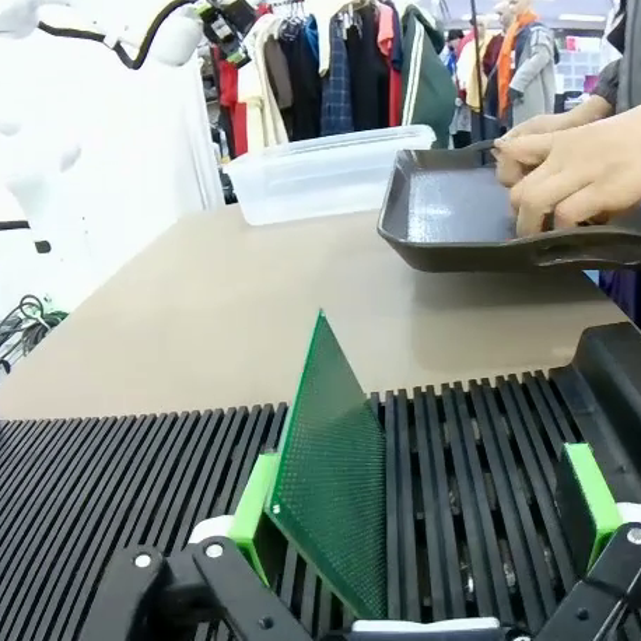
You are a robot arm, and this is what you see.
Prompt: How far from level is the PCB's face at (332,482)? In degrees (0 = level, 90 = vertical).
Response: 76 degrees.

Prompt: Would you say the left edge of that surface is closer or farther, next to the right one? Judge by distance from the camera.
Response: Closer.

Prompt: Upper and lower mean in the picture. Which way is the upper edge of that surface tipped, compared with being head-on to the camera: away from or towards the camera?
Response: Away from the camera.

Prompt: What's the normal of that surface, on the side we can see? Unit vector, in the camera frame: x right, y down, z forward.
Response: x=0.90, y=-0.32, z=-0.29

